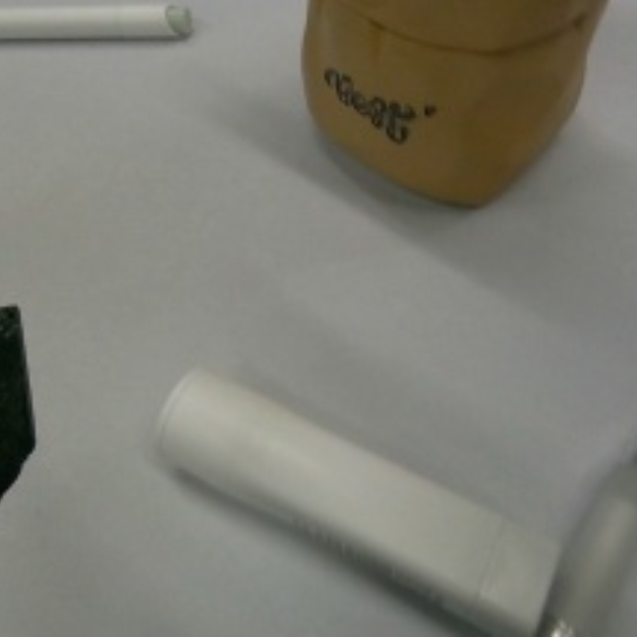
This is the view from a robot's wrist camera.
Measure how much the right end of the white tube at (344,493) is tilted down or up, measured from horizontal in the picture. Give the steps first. Ends: right (545,601); left (169,399)
Result: 28° down
